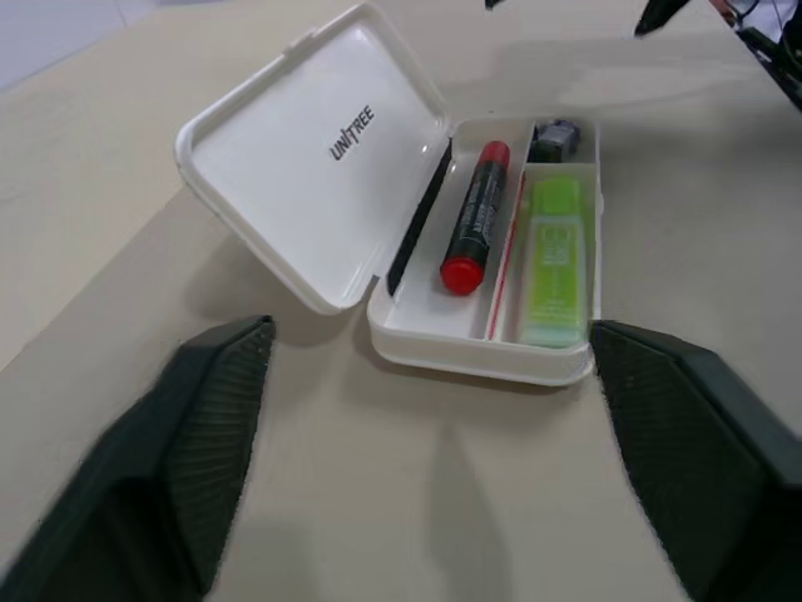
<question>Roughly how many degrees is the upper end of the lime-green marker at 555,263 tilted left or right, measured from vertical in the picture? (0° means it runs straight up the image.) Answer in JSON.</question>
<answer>{"direction": "right", "degrees": 1}</answer>
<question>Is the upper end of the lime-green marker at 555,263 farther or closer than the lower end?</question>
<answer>Farther</answer>
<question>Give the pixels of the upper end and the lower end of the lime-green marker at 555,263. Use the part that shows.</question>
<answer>556,177 and 553,347</answer>
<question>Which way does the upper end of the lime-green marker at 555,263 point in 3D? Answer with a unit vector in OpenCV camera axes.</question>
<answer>[0.23, -0.69, 0.69]</answer>
